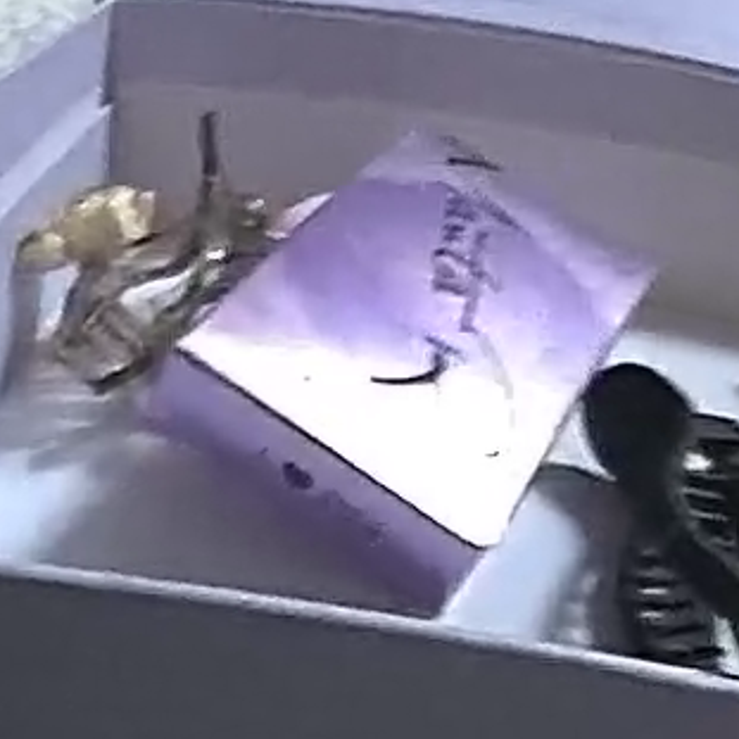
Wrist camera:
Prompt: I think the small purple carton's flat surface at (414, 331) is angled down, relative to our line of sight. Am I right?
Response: no

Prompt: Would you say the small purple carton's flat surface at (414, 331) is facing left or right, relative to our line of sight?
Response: right

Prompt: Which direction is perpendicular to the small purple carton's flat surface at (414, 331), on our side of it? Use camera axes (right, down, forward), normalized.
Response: x=0.37, y=-0.67, z=-0.64

